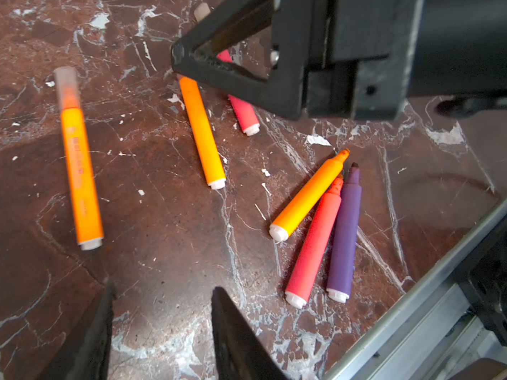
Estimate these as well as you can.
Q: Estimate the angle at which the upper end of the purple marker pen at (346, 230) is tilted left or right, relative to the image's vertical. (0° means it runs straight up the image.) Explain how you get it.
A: Ends: upper (355, 163); lower (336, 301)
Result: Right by 8°
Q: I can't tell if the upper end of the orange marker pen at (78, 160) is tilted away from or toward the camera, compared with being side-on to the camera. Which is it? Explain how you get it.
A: Ends: upper (63, 66); lower (92, 249)
Axis, lower to upper (right, down, forward): (-0.33, -0.94, 0.10)
Result: Away
